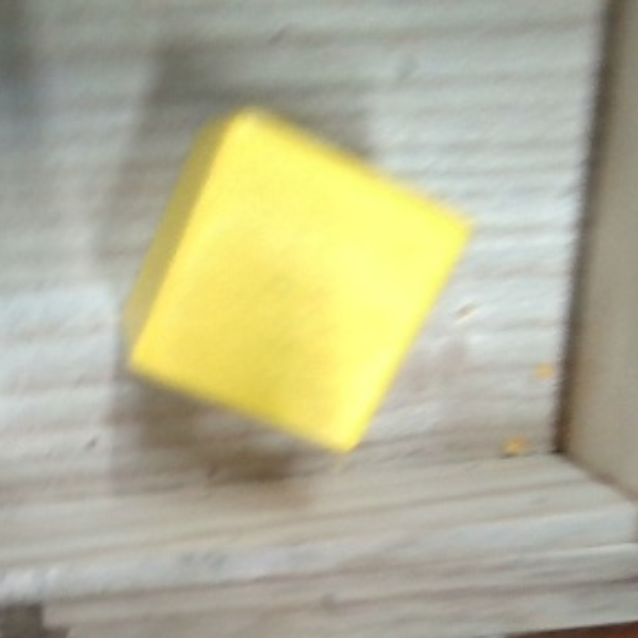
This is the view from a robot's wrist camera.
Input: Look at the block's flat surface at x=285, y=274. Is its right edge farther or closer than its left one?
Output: farther
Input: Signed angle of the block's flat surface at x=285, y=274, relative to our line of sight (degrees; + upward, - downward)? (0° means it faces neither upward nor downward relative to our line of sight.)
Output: -4
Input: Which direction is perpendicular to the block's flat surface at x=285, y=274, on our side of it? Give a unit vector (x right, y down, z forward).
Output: (0.25, 0.12, -0.96)
